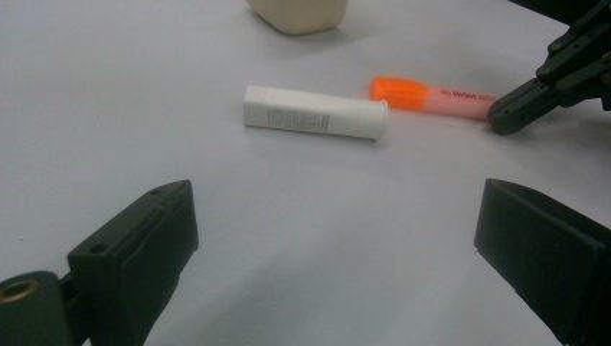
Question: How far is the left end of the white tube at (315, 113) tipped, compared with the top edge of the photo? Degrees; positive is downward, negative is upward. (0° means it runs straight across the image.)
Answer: -6

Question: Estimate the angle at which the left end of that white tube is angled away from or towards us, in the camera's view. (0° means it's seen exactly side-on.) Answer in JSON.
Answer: {"direction": "towards", "degrees": 4}

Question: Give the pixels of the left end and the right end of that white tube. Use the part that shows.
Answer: (244, 106) and (386, 120)

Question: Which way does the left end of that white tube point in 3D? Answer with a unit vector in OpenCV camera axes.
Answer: (-0.99, -0.09, -0.05)

